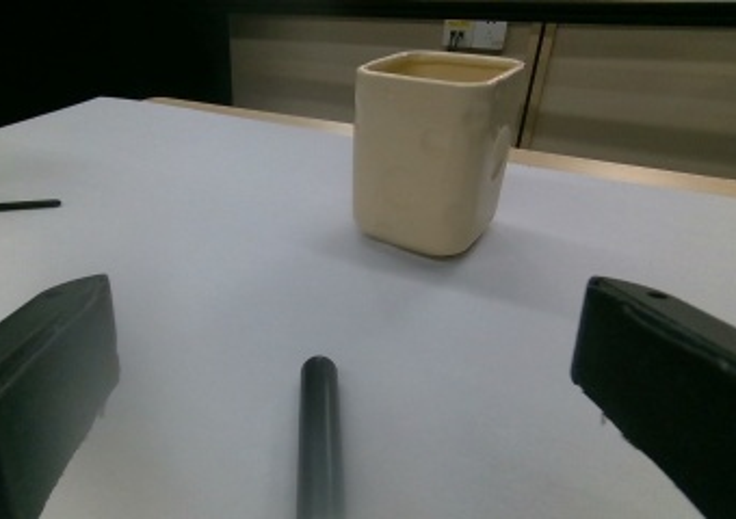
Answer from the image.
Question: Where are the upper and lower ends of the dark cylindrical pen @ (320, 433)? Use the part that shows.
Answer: (319, 357) and (321, 518)

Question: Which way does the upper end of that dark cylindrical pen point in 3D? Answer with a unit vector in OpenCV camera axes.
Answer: [-0.09, -0.56, 0.82]

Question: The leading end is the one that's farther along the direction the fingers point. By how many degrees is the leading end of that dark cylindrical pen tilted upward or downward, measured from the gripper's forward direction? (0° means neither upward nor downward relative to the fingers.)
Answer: Upward by 16°.

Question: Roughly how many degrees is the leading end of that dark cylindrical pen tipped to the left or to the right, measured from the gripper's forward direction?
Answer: To the right by 2°.

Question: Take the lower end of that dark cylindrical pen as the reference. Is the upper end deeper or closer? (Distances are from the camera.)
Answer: Deeper.

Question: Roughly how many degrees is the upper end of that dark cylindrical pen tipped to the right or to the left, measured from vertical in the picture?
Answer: To the left by 1°.

